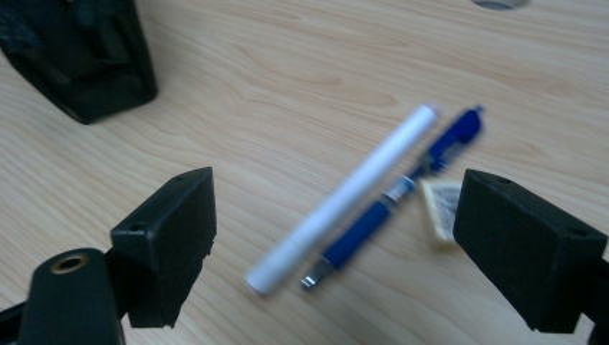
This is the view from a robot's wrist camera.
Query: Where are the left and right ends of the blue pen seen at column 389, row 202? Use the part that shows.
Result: column 303, row 287 and column 483, row 109
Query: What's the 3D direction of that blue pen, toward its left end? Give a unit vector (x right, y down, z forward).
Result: x=-0.73, y=0.59, z=-0.35
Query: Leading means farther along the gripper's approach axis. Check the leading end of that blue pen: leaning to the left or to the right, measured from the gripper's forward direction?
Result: right
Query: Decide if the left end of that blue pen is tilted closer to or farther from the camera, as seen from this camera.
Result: closer
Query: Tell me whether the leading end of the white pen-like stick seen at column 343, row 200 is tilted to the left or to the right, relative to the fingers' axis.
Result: right
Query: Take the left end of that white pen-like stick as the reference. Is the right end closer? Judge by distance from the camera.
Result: no
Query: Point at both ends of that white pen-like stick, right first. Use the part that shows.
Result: column 434, row 108 and column 253, row 289
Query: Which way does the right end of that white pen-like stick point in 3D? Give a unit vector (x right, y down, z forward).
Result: x=0.70, y=-0.63, z=0.34
